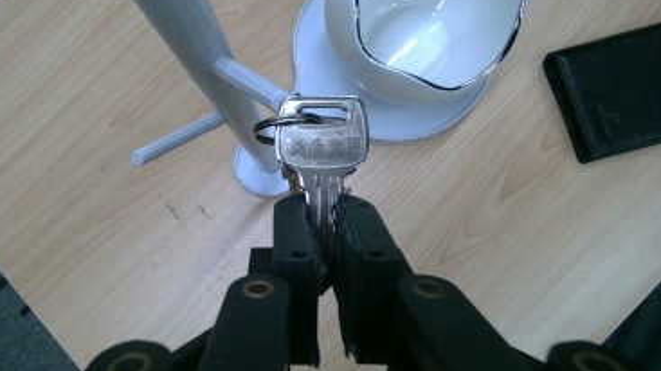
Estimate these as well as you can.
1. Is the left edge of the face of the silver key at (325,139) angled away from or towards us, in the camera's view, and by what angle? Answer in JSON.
{"direction": "towards", "degrees": 4}
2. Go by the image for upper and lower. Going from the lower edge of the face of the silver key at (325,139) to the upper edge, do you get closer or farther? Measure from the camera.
Farther.
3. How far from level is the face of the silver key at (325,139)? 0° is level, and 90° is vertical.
6 degrees.
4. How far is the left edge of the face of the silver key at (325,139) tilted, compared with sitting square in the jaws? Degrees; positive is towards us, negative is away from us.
-2
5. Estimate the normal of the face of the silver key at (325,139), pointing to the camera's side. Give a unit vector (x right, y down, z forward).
[0.09, -0.09, -0.99]
